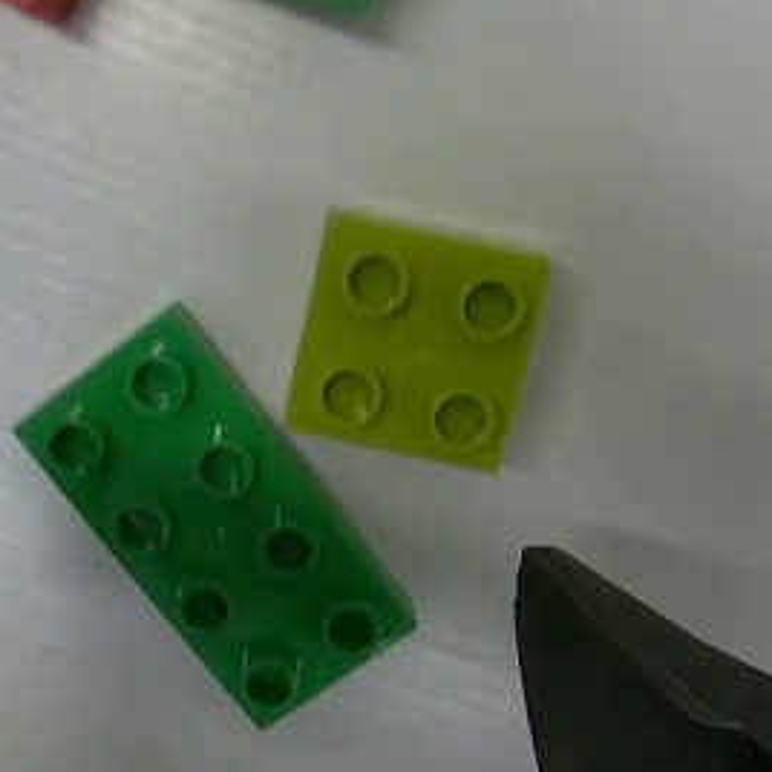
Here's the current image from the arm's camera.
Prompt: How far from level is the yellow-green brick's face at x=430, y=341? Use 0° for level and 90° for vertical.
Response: 6°.

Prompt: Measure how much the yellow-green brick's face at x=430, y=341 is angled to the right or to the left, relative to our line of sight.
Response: 0°.

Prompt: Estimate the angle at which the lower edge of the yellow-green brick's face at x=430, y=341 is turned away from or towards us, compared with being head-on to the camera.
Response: 14° away.

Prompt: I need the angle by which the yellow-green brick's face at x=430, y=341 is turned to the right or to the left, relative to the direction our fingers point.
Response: 8° left.

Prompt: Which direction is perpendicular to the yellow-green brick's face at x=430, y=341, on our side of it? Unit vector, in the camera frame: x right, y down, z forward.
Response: [-0.04, 0.28, -0.96]

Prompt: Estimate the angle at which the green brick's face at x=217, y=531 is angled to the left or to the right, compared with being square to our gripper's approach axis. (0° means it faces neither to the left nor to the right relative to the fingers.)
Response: 4° left.

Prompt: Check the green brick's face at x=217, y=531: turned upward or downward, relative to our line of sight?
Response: Down.

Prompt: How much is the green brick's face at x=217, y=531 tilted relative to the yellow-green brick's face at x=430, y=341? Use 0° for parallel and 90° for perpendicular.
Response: 7°.

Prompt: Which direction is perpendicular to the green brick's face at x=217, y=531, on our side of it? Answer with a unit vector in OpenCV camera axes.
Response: [0.03, 0.18, -0.98]

